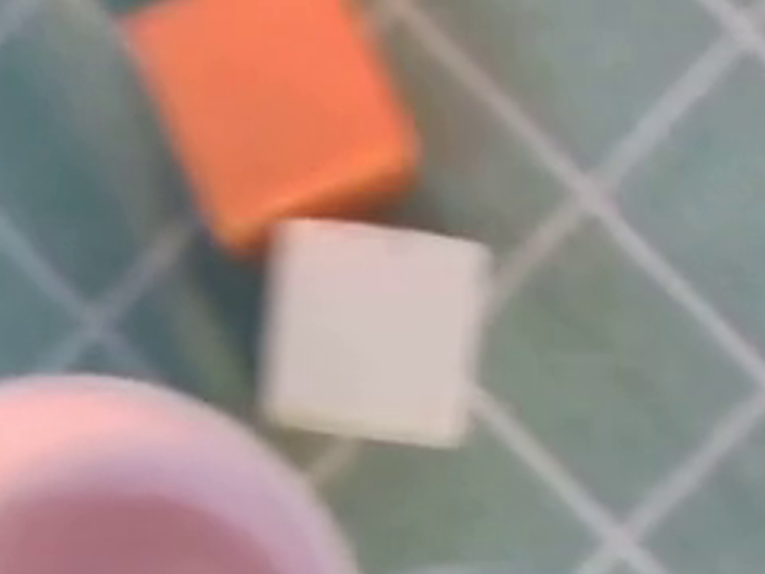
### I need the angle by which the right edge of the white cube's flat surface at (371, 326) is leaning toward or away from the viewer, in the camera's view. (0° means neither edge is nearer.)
Away by 11 degrees.

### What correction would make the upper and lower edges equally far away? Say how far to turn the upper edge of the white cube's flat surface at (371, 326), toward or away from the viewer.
Turn it toward the viewer by 1 degree.

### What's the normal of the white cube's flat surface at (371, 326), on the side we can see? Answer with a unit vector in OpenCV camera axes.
[0.20, -0.04, -0.98]

